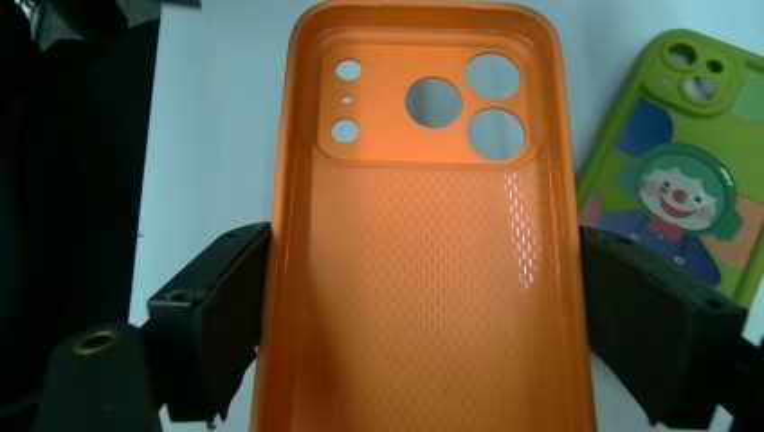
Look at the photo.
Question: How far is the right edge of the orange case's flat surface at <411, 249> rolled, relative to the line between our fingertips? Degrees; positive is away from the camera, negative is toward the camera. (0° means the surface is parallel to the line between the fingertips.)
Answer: -1

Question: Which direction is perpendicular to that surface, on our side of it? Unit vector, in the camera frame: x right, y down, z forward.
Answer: (-0.01, -0.22, -0.98)

